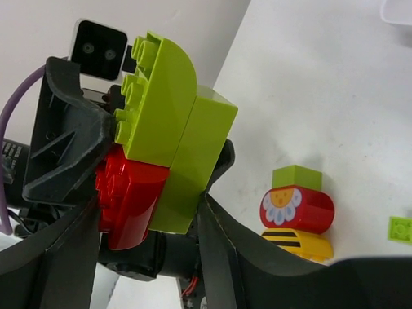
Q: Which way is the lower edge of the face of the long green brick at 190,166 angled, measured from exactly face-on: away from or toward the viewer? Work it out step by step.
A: Normal (right, down, forward): x=0.30, y=0.40, z=-0.86
Result: away from the viewer
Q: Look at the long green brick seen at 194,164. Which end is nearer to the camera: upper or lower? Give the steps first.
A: Ends: upper 222,93; lower 165,235
Axis, lower to upper (right, down, forward): x=0.36, y=-0.89, z=-0.29
Result: the upper end
